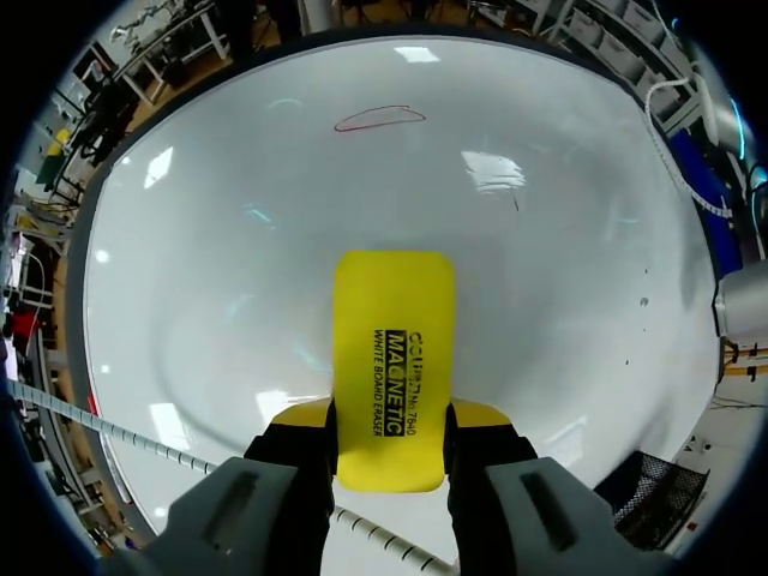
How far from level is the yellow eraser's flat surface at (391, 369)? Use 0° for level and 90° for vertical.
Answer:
4°
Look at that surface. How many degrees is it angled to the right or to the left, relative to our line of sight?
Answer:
Right by 2°
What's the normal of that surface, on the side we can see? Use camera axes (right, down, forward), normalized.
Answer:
x=0.01, y=-0.11, z=-0.99
